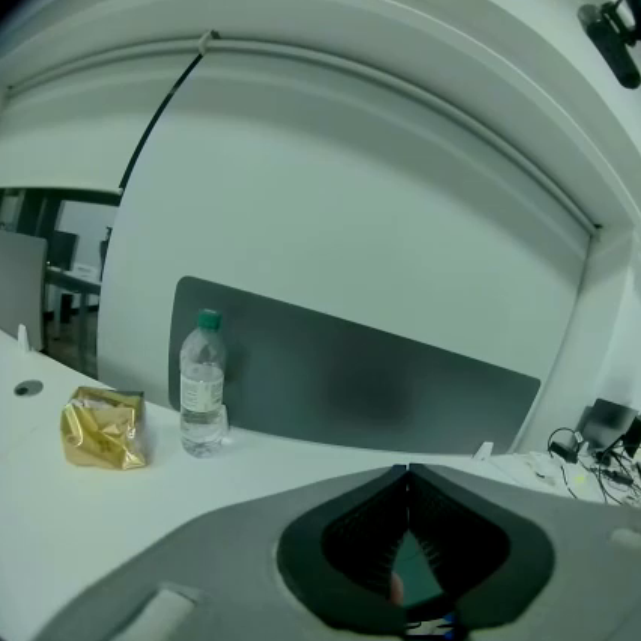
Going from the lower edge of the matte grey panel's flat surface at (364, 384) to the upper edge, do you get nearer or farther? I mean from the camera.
nearer
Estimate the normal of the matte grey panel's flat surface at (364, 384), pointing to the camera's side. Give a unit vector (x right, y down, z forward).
[-0.06, 0.16, -0.99]
